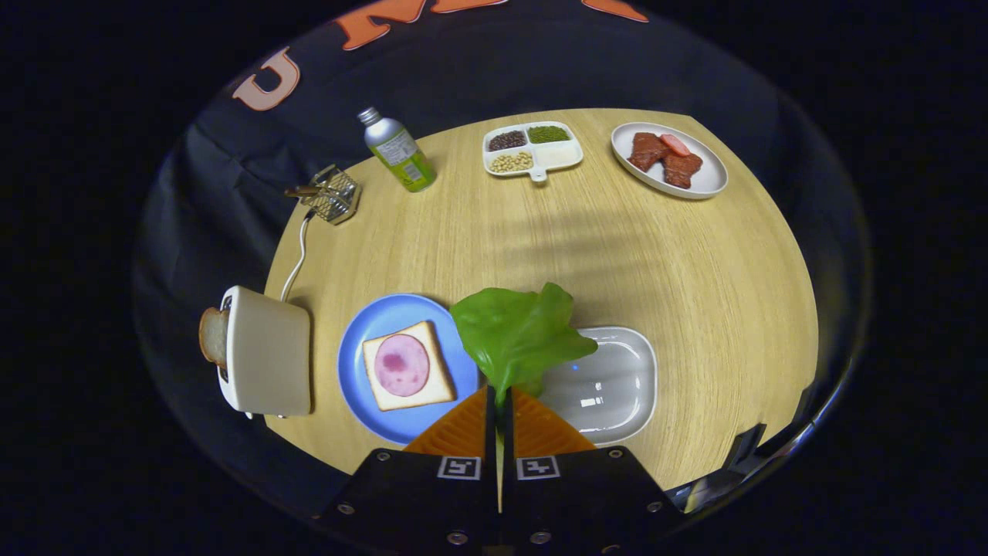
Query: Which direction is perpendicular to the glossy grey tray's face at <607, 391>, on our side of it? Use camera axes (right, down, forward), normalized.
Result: x=-0.28, y=-0.32, z=-0.91
